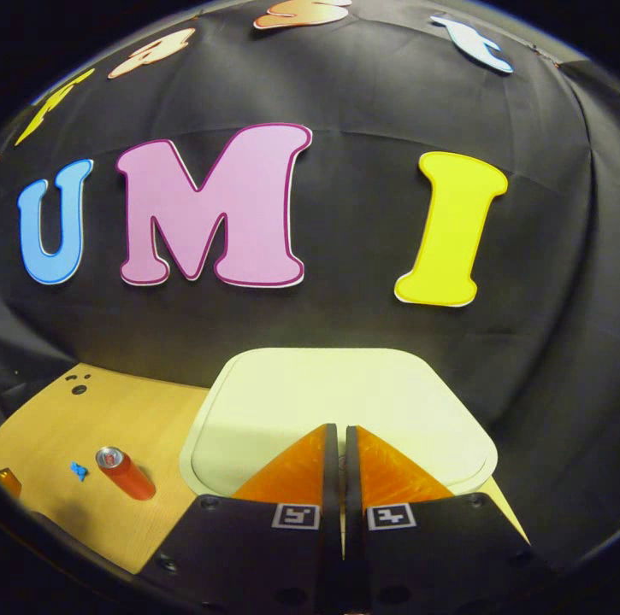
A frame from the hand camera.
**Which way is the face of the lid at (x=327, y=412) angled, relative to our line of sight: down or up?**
up

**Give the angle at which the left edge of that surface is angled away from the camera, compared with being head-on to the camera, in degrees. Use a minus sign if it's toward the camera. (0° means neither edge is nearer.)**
-1

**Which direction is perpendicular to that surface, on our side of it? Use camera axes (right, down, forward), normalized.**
x=0.00, y=-0.96, z=-0.29

